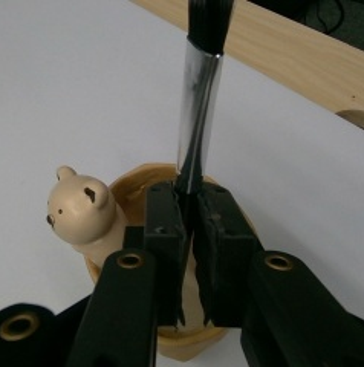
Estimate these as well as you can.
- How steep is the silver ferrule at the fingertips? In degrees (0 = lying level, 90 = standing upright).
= 66°
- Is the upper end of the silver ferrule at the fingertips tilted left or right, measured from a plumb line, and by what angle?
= Right by 11°
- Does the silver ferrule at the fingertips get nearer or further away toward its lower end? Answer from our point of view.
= Further away
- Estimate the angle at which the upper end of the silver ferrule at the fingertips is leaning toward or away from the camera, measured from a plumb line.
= Away by 22°
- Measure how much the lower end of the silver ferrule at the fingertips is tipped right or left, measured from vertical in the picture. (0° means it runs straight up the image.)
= Left by 7°
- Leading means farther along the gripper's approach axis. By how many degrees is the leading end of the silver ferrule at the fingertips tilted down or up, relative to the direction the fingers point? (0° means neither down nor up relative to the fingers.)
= Down by 69°
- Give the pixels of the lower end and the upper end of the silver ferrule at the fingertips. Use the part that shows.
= (187, 193) and (206, 43)
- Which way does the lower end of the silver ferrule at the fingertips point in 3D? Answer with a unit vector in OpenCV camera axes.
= [-0.09, 0.78, 0.62]
